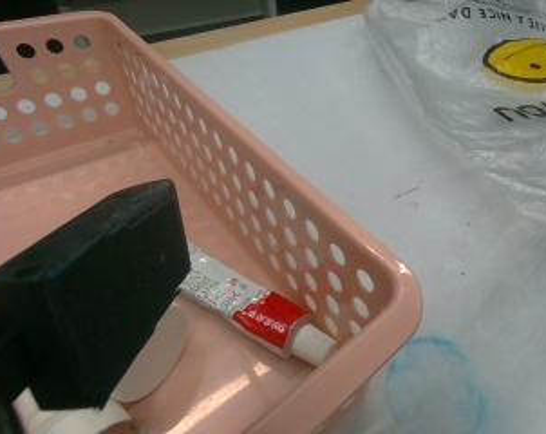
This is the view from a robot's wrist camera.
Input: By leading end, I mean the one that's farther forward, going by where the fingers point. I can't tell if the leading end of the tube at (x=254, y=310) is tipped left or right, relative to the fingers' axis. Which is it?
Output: left
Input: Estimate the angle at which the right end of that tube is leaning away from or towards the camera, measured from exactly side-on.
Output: towards the camera by 28°
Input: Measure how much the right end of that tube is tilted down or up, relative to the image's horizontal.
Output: down by 32°
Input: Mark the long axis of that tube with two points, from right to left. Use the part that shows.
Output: (x=330, y=358) and (x=175, y=260)
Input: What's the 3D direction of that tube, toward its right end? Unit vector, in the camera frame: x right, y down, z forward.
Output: [0.76, 0.40, -0.52]
